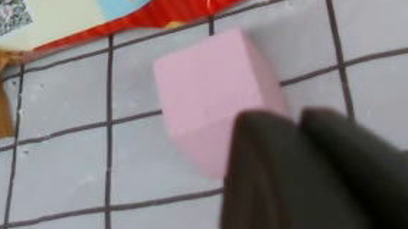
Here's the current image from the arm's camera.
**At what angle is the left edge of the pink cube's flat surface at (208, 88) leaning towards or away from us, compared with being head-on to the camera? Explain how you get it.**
Normal (right, down, forward): (-0.37, -0.47, -0.80)
Result: 25° away from us

